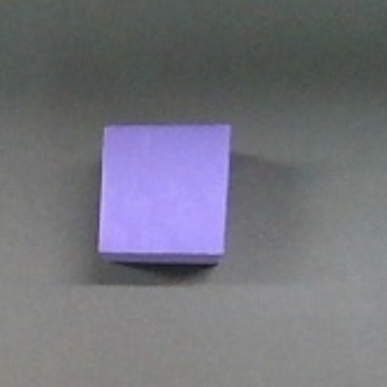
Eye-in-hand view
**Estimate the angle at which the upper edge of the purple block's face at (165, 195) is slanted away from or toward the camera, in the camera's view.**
away by 8°

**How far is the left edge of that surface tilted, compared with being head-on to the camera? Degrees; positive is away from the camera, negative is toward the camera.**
4

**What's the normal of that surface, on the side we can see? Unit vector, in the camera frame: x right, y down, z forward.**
x=-0.04, y=-0.14, z=-0.99

